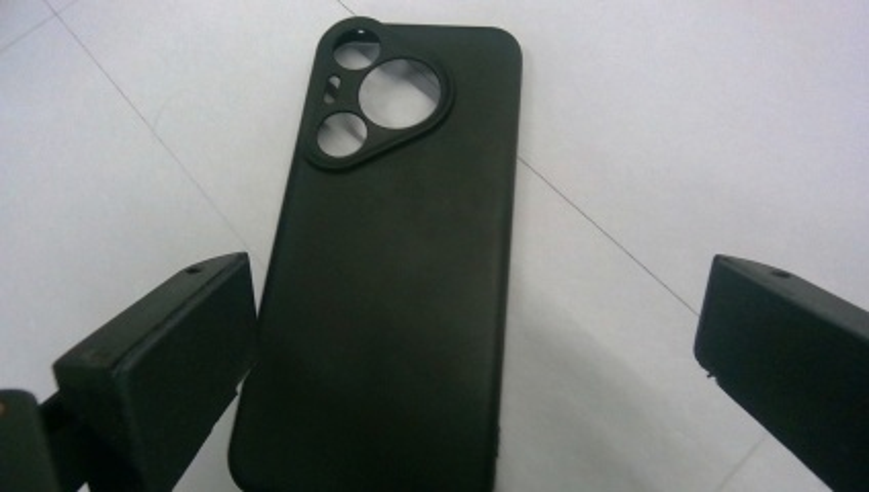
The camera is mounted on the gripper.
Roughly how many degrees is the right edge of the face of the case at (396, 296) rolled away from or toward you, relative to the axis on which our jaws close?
3 degrees toward
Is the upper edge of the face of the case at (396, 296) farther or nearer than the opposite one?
Farther
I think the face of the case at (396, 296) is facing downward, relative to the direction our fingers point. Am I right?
No
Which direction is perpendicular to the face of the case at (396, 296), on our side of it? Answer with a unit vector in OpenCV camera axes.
(-0.05, -0.27, -0.96)
